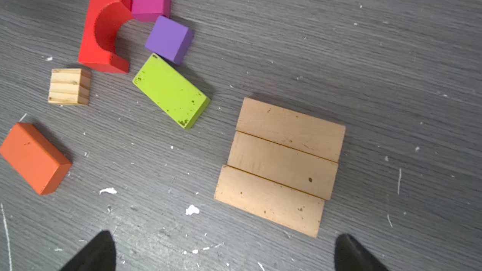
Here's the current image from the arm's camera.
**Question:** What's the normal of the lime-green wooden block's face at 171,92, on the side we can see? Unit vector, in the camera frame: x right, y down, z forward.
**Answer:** (-0.12, -0.02, -0.99)

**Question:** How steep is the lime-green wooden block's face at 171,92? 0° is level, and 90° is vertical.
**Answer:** 0 deg

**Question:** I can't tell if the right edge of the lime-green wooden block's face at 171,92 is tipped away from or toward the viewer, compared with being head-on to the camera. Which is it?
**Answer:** toward

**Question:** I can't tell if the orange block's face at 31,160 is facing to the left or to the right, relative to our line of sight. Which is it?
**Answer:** left

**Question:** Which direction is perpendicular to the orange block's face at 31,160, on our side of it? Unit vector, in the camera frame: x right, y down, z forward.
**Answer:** (-0.14, -0.02, -0.99)

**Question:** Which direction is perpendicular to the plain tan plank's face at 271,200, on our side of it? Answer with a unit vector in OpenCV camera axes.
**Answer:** (-0.13, -0.03, -0.99)

